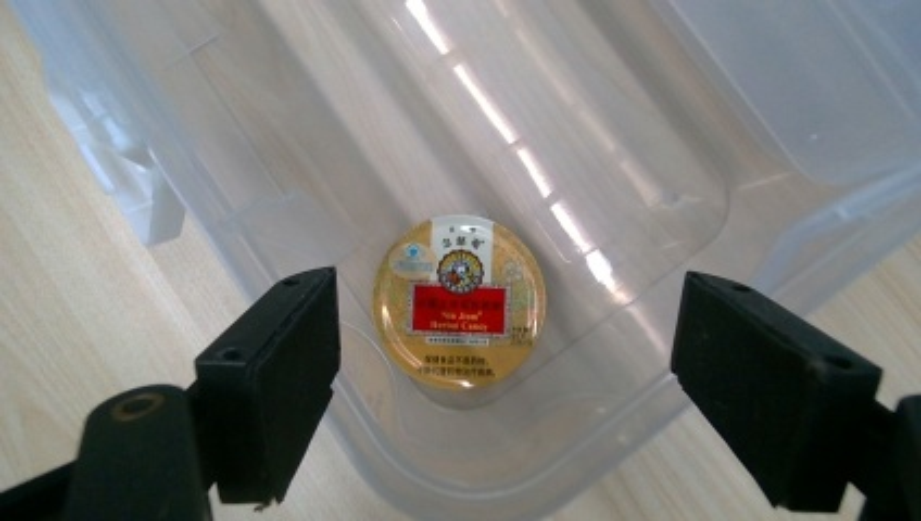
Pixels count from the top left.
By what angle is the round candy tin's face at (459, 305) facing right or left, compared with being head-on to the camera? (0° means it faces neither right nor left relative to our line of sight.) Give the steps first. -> Normal (right, down, forward): x=0.04, y=-0.08, z=-1.00
Result: 2 deg right
